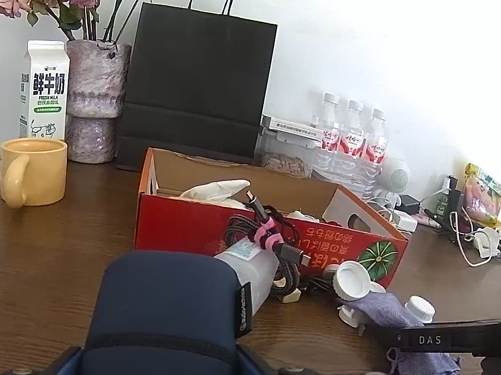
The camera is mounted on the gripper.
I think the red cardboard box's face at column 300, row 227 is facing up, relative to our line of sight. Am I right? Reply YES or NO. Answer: NO
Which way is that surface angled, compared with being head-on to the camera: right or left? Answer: Right.
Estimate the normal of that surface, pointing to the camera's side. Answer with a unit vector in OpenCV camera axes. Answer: x=0.19, y=0.35, z=-0.92
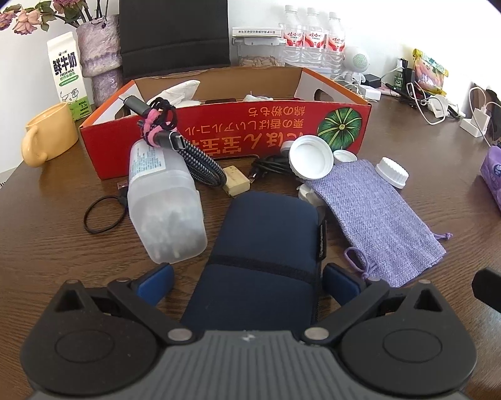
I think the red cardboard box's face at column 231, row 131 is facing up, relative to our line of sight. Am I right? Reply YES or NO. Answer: NO
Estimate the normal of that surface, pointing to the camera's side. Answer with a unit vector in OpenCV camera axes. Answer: x=0.17, y=0.69, z=-0.70
